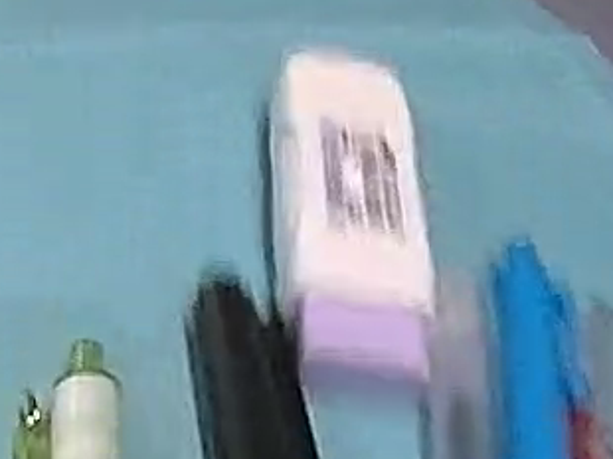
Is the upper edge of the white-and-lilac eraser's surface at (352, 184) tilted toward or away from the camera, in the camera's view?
away from the camera
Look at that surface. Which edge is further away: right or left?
the right edge
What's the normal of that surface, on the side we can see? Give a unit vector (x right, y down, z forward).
[0.24, -0.72, -0.66]
